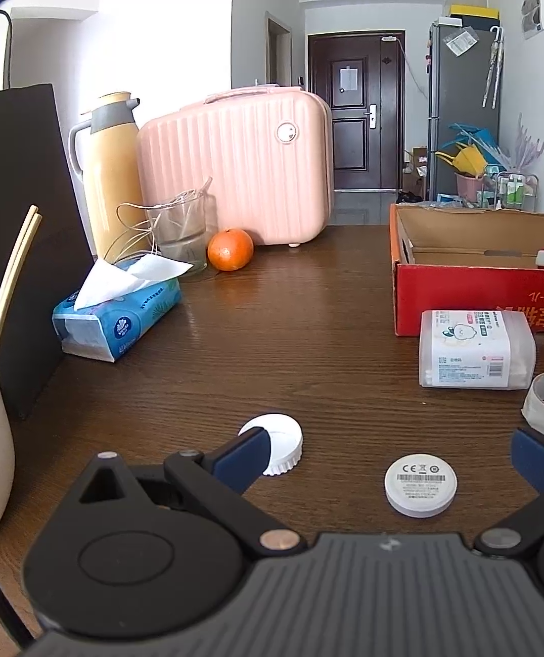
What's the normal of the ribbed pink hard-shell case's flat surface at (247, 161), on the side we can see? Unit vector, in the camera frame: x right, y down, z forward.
(-0.22, 0.53, -0.82)

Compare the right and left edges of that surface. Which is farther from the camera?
left

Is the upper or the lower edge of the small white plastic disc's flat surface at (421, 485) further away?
upper

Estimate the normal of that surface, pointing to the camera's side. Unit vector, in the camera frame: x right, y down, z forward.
(-0.18, -0.83, -0.53)

